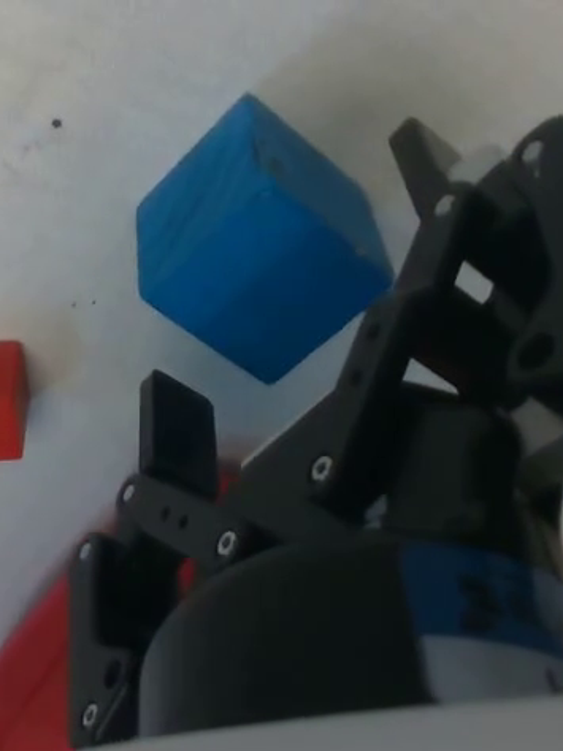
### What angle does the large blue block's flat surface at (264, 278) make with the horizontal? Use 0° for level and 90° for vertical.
2°.

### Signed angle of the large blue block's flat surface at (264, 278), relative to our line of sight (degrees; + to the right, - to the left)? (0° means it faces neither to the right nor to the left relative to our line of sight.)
5

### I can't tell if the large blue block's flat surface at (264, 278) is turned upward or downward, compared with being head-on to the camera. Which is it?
Downward.

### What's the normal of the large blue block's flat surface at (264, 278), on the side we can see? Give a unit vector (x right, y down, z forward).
x=0.09, y=0.65, z=-0.75

